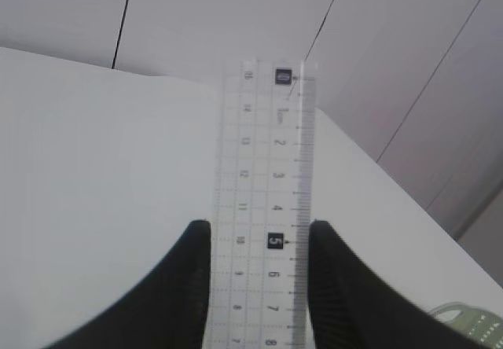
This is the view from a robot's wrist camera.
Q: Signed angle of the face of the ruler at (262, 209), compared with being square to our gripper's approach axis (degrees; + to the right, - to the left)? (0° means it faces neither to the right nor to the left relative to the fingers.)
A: -1
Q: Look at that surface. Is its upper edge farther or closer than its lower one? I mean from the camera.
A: closer
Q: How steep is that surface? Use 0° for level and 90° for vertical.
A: 67 degrees
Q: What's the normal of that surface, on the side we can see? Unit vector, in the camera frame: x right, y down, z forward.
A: (-0.02, 0.13, -0.99)
